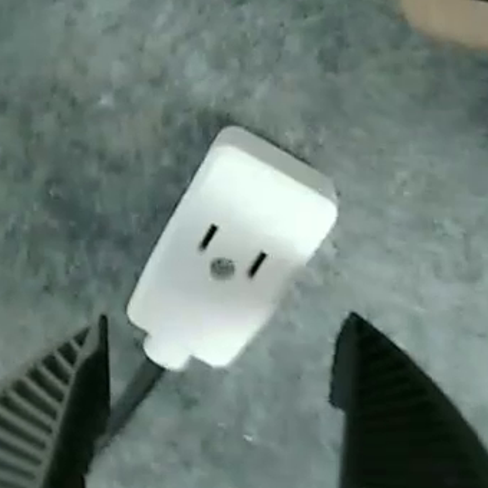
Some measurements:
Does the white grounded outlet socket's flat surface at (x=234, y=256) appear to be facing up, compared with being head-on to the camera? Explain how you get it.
Normal (right, down, forward): (-0.09, 0.37, -0.93)
Result: no
